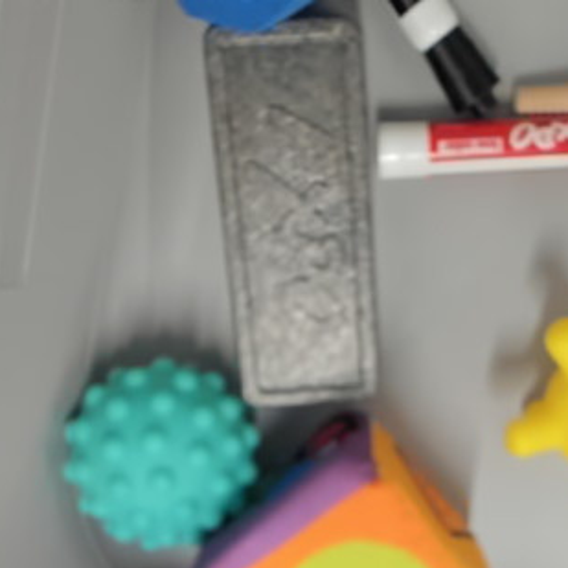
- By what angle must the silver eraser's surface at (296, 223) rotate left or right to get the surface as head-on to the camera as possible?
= turn it left by 2°
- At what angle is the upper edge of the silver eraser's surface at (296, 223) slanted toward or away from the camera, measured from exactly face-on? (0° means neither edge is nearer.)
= toward the camera by 6°
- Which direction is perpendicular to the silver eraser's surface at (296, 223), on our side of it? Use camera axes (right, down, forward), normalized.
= x=0.03, y=0.17, z=-0.99
